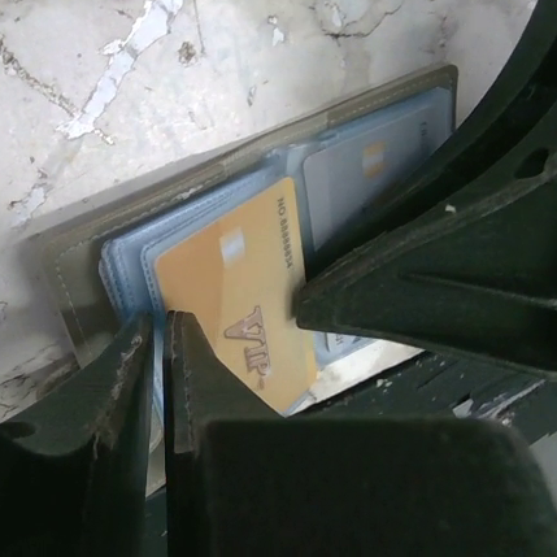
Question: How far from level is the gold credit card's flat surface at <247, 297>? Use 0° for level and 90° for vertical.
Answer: 8 degrees.

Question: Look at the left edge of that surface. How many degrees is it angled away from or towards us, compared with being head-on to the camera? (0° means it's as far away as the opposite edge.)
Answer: Towards by 45 degrees.

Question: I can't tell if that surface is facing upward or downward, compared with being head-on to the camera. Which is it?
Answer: Down.

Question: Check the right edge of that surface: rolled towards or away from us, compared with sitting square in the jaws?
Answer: Away.

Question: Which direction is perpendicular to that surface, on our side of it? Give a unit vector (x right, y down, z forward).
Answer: [0.71, 0.29, -0.64]

